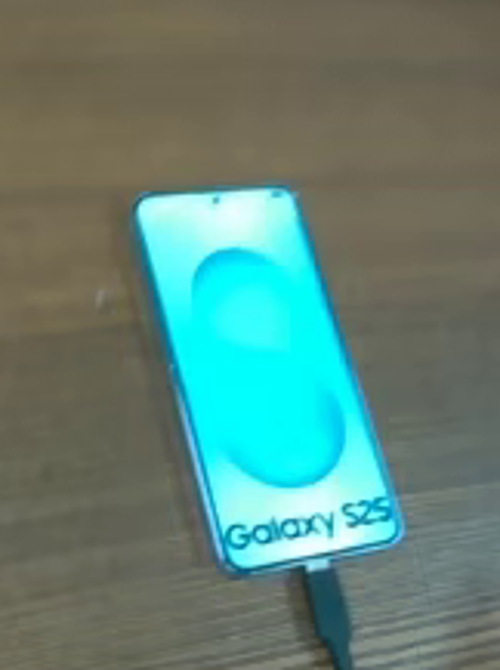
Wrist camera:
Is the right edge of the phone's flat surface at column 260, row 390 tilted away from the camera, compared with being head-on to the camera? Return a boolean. True
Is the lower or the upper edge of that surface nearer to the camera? Lower.
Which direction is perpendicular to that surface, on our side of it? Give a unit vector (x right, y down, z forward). x=0.34, y=-0.42, z=-0.84
